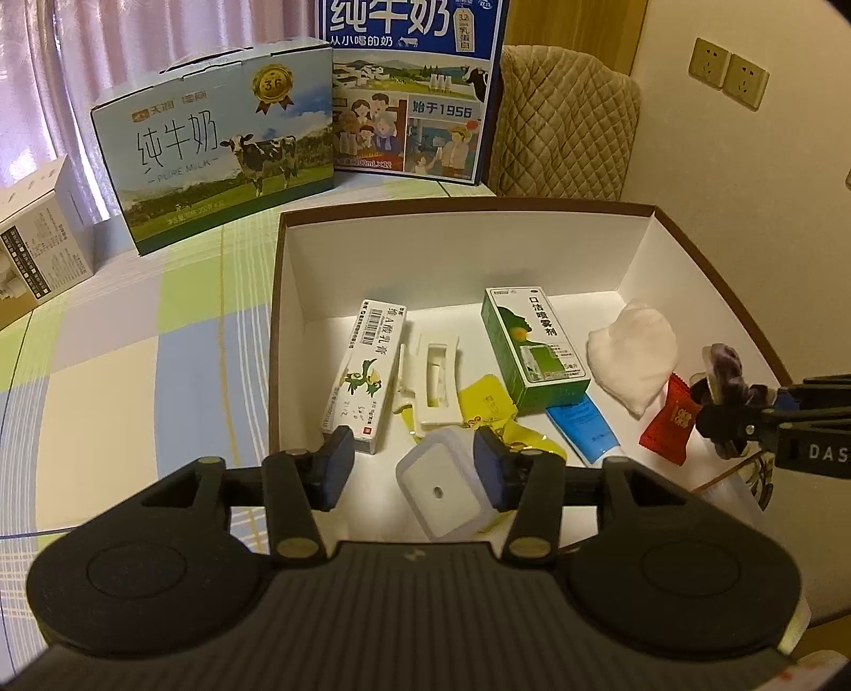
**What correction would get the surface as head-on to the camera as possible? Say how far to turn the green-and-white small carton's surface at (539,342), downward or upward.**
Turn it downward by 46 deg.

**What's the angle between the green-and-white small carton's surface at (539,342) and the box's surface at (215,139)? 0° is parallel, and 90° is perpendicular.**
84 deg.

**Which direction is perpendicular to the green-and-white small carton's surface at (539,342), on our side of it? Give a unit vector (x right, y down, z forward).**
[0.05, -0.69, -0.72]

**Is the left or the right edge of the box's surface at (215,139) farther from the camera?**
The right edge.

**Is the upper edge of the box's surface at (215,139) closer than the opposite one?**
Yep.

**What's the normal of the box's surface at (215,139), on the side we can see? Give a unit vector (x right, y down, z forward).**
[0.54, 0.69, -0.48]

